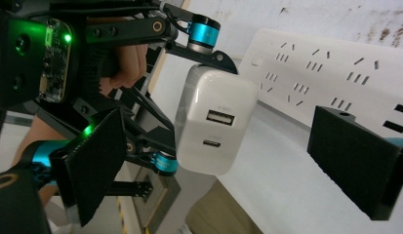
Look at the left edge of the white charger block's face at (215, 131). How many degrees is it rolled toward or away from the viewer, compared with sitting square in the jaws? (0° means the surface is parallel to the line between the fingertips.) Toward by 3°
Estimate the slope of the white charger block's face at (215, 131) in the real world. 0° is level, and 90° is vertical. 63°
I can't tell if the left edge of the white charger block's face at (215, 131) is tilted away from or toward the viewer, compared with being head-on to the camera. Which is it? Toward
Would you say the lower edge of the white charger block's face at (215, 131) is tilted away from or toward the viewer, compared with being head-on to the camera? Away
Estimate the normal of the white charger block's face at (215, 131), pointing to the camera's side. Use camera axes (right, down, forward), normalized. [0.09, 0.29, -0.95]
